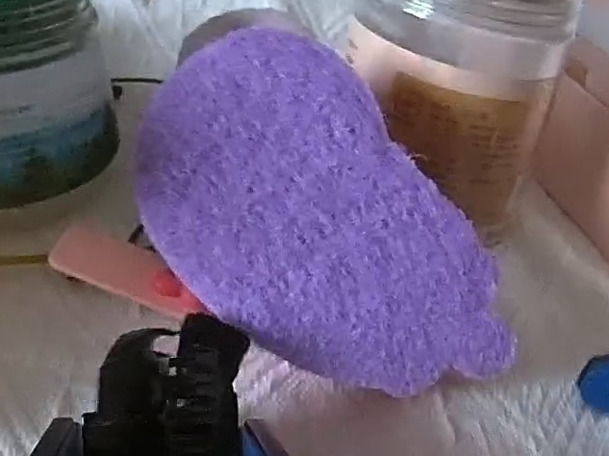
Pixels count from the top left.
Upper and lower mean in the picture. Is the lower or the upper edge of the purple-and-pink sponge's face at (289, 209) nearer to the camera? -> lower
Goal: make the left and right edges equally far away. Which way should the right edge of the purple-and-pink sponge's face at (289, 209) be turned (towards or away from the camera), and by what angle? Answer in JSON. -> {"turn": "away", "degrees": 6}
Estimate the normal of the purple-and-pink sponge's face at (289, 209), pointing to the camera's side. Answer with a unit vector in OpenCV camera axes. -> x=-0.08, y=-0.18, z=-0.98
